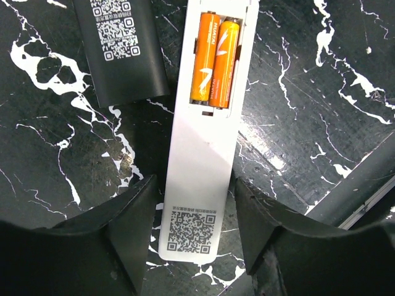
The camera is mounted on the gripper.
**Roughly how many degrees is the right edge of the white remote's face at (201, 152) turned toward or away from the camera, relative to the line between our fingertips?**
away from the camera by 3 degrees

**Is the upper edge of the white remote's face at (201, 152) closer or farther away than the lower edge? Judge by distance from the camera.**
closer

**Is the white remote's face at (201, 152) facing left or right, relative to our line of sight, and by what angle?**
right by 4 degrees

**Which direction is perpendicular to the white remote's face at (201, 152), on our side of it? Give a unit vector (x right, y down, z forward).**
(0.06, 0.18, -0.98)

